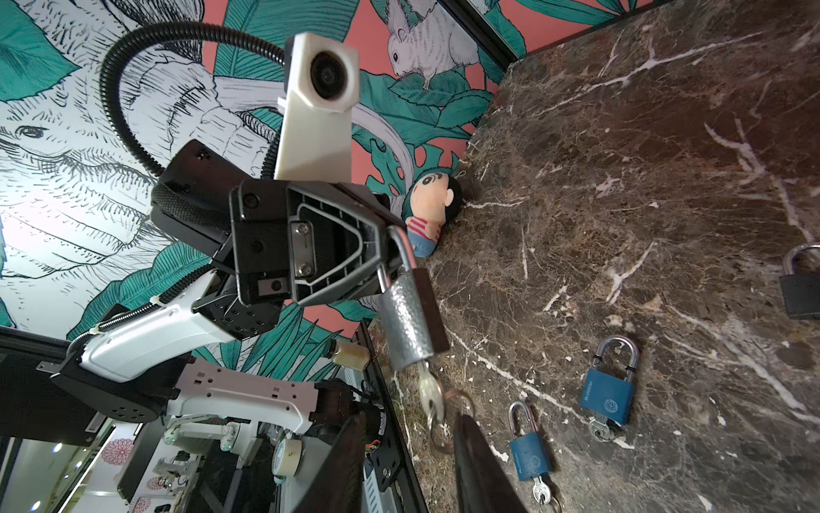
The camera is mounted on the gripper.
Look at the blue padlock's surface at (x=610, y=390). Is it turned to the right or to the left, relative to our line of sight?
left

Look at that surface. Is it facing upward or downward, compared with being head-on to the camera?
up

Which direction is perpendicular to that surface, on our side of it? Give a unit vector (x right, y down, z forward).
(-0.78, -0.41, -0.47)

